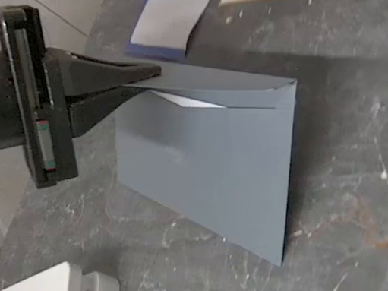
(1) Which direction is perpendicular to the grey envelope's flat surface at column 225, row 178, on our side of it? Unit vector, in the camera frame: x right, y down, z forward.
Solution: x=-0.78, y=0.20, z=-0.59
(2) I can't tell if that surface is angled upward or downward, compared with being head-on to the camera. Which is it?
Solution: down
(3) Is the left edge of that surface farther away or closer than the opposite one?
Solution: farther away
